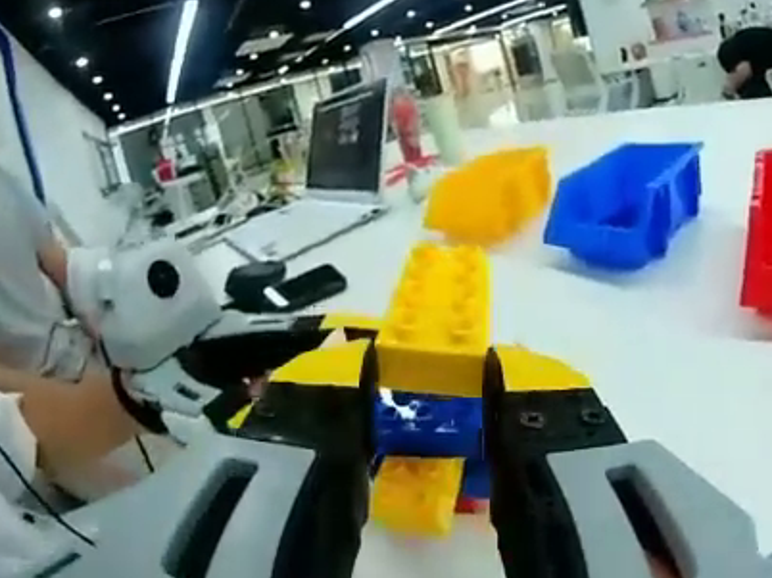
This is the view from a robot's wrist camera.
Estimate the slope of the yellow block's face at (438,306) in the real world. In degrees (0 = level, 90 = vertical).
18 degrees
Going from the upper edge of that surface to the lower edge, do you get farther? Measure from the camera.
no
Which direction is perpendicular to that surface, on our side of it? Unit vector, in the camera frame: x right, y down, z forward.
(-0.03, -0.80, -0.59)
